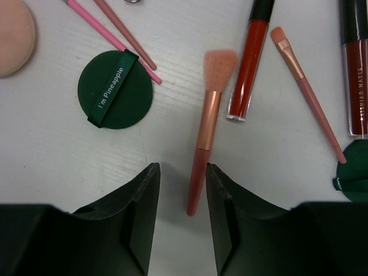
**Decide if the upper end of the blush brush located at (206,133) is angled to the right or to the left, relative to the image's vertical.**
Right

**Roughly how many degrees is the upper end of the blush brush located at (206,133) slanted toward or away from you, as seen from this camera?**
6 degrees toward

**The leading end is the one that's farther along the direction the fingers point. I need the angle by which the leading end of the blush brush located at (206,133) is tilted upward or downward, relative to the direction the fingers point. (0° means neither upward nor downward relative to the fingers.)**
48 degrees up

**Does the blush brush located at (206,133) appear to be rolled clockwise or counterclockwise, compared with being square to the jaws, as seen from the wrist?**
CW

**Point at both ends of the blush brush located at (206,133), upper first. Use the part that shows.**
(222,49) and (190,216)

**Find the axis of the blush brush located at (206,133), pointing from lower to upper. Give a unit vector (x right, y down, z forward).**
x=0.18, y=-0.98, z=-0.13

